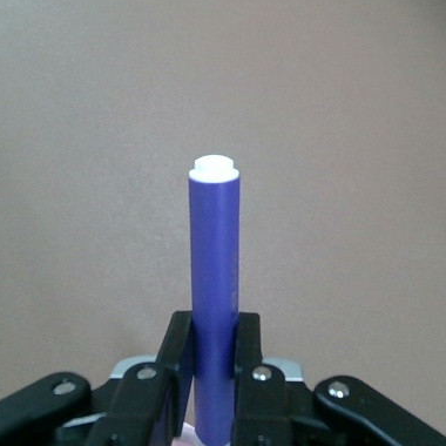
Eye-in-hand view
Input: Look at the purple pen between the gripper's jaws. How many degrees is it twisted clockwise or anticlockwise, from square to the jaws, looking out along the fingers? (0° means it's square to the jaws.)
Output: Clockwise by 2 degrees.
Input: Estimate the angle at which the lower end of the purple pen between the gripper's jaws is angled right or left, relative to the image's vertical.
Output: 0 degrees.
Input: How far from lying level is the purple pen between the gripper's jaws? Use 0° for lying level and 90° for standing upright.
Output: 37 degrees.
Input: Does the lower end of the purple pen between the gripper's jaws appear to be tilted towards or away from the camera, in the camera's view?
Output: Away.
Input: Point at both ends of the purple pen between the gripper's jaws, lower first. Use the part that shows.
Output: (214, 445) and (216, 155)
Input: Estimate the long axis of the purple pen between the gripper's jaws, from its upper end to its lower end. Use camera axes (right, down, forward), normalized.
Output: (-0.01, 0.93, 0.35)
